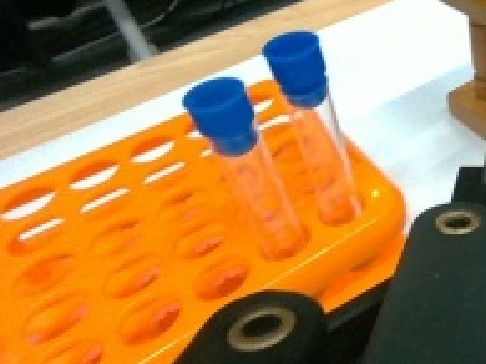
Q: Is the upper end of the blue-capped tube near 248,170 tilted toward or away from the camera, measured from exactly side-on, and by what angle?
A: toward by 40°
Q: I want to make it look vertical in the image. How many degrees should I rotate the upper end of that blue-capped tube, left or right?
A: turn it right by 26°
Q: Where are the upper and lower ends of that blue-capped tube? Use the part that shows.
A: 205,81 and 289,256
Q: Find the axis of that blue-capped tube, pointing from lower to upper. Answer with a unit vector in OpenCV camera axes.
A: (-0.32, -0.70, -0.64)
